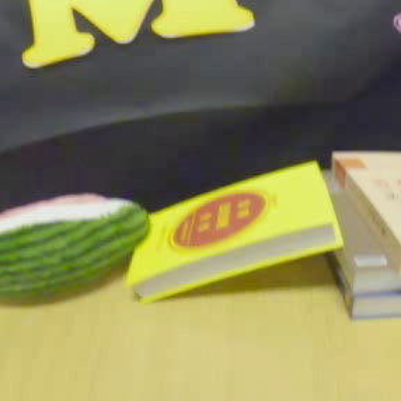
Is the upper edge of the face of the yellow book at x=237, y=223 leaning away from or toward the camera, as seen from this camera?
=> Away.
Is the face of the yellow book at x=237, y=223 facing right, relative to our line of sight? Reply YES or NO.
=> NO
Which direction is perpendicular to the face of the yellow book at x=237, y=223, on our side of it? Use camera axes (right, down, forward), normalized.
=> (-0.50, -0.74, -0.45)
